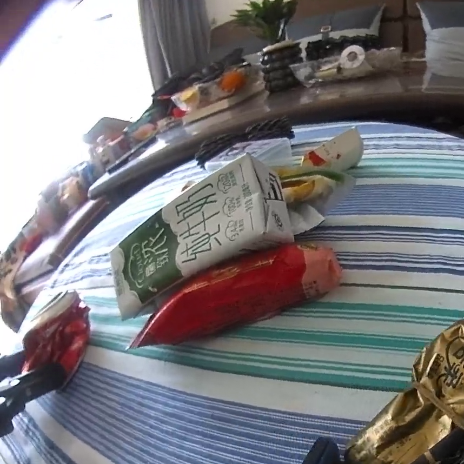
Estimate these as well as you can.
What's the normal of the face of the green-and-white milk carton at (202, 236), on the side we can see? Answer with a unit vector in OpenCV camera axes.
[-0.56, -0.24, -0.80]
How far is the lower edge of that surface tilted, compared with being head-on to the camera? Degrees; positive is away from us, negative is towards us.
-16
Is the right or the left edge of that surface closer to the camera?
The right edge.
